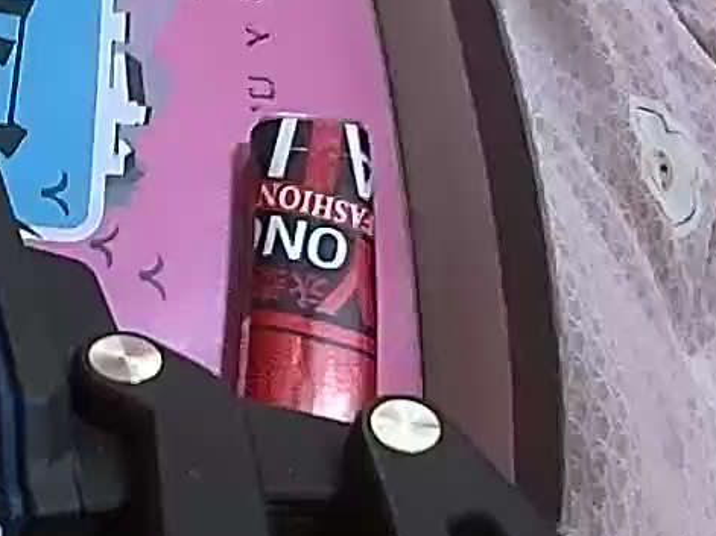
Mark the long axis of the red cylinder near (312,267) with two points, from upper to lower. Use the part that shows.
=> (314,113) and (302,421)
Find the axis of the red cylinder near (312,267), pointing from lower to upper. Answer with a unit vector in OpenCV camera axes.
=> x=-0.02, y=-0.92, z=0.40
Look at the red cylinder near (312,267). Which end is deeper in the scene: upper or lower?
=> Upper
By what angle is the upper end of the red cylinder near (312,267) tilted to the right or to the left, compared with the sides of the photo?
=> 2° right
